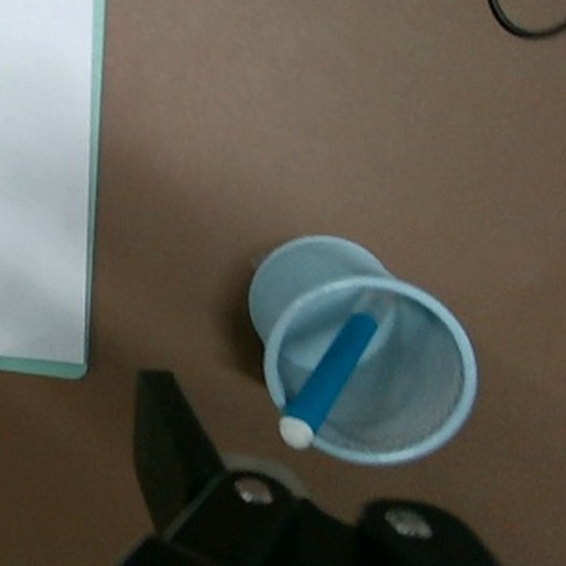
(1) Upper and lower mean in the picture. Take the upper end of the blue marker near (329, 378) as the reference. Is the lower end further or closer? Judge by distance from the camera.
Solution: Closer.
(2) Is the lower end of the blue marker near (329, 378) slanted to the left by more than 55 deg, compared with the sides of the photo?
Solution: No.
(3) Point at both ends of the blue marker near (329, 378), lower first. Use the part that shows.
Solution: (287, 442) and (370, 313)
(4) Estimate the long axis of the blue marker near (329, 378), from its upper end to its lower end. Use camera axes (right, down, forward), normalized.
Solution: (-0.40, 0.51, -0.76)
